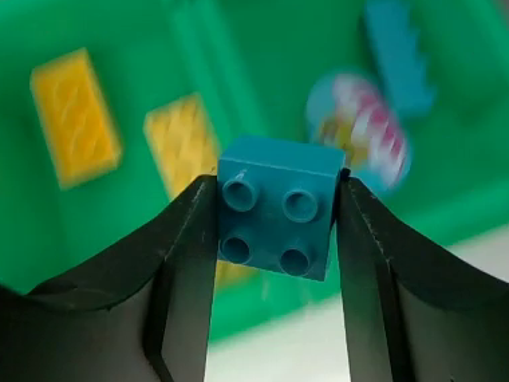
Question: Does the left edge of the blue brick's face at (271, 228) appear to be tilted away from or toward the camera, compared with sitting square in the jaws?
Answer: away

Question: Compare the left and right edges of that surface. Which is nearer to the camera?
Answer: right

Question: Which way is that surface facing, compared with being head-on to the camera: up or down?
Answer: down

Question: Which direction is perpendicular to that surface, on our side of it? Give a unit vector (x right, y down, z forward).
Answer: (-0.20, 0.45, -0.87)

